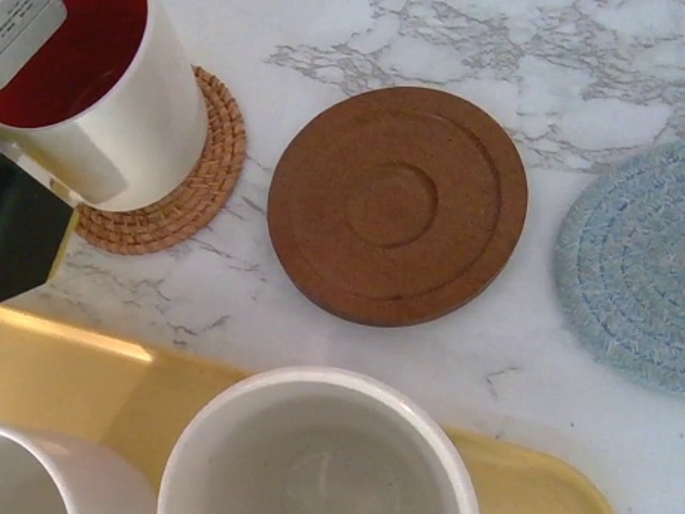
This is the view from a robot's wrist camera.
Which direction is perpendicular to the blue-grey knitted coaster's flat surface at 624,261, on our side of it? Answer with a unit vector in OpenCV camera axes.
x=-0.07, y=-0.35, z=-0.93
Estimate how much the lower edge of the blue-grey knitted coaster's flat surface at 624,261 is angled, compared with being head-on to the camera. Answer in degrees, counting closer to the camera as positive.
20
